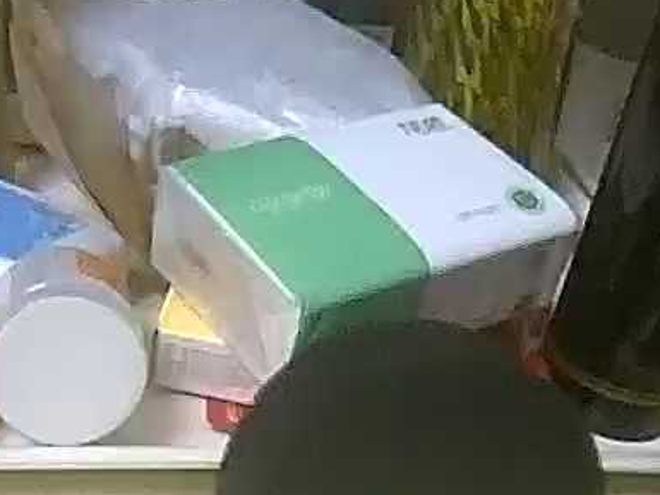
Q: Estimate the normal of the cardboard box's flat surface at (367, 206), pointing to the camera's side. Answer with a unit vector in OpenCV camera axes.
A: [0.18, -0.76, -0.62]
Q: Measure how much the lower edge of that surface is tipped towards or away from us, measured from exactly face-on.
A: 53° towards us
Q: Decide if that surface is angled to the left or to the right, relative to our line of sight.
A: to the right
